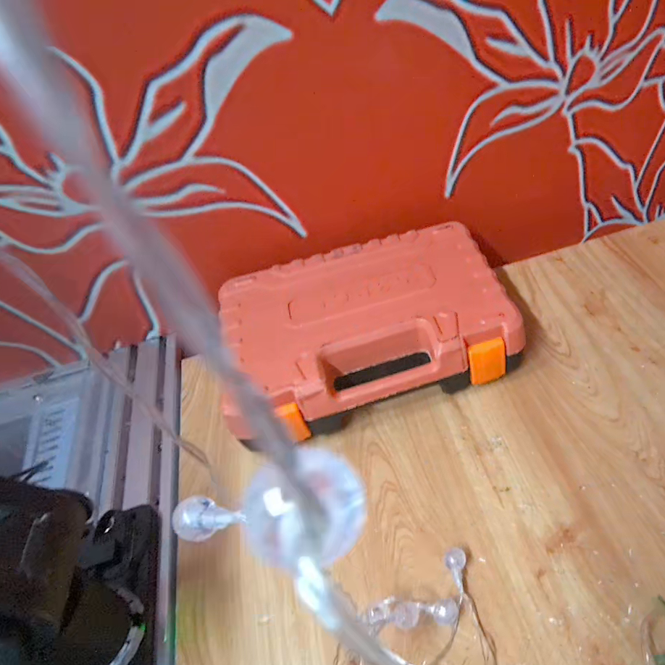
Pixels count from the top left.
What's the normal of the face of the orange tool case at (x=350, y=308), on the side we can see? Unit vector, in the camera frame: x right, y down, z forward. [-0.28, -0.74, -0.61]
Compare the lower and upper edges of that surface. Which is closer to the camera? Lower.
